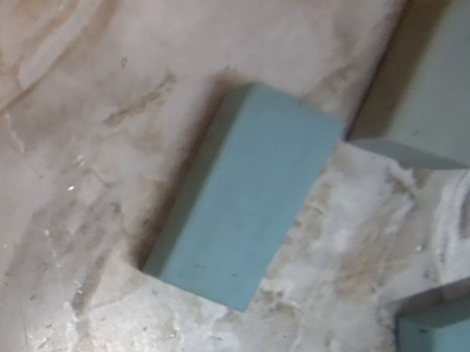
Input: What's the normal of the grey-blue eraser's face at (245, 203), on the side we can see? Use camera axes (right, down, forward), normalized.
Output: (0.60, 0.02, -0.80)
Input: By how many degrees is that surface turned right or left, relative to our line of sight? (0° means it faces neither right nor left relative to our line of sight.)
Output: right by 38°
